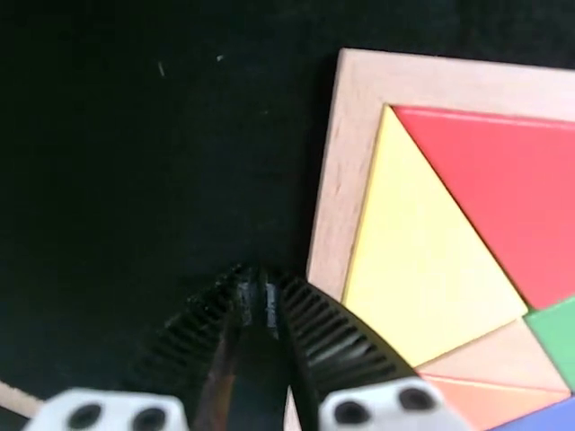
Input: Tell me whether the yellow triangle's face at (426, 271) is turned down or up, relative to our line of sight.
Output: down
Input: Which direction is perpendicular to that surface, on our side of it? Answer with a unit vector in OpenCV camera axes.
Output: x=0.02, y=0.46, z=-0.89
